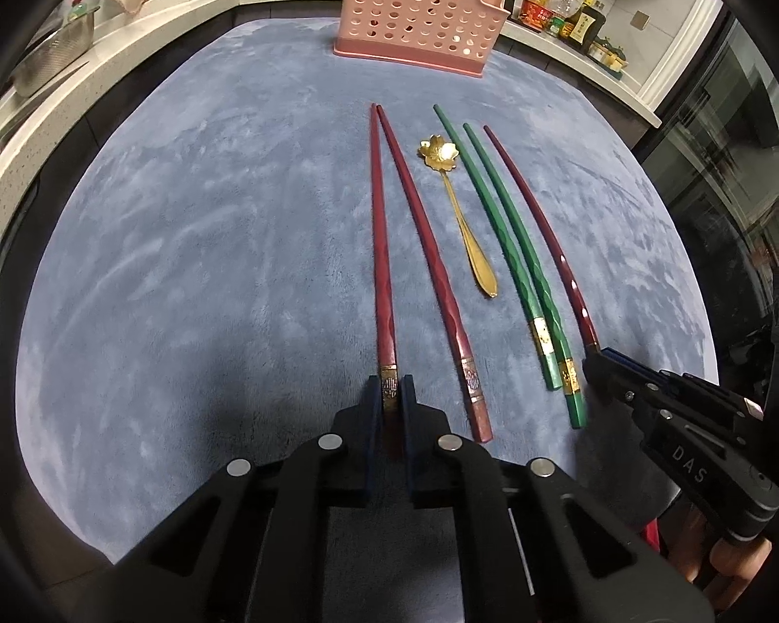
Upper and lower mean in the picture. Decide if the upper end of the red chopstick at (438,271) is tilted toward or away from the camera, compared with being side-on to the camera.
Away
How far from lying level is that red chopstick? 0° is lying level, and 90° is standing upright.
0 degrees
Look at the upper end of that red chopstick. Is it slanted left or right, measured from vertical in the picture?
Left
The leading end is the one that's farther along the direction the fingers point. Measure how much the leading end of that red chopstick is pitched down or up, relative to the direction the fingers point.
Up by 54 degrees
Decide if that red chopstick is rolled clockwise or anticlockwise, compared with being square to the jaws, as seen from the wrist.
Anticlockwise
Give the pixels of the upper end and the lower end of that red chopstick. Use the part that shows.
(378,105) and (485,442)
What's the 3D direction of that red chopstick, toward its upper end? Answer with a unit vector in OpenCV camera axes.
(-0.21, -0.92, 0.33)
